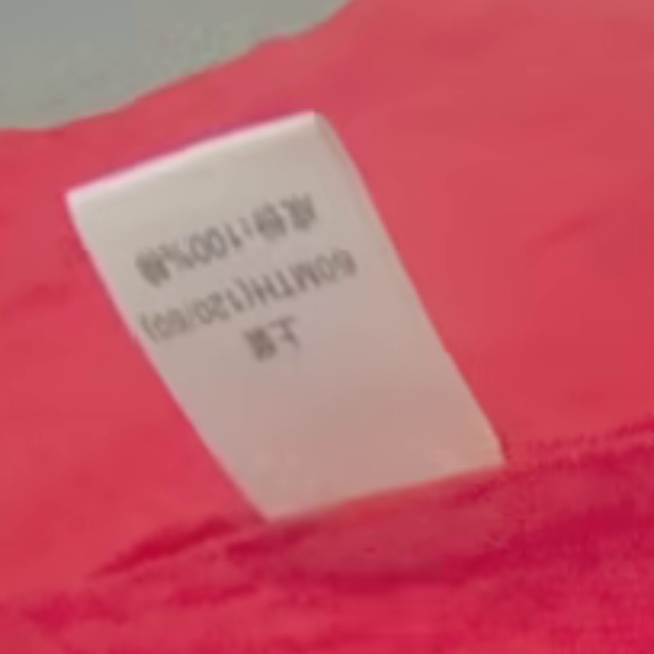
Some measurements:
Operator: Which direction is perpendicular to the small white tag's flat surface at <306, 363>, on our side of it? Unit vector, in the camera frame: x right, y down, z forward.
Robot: [-0.07, 0.53, -0.84]
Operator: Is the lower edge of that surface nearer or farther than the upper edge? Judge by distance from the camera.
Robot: farther
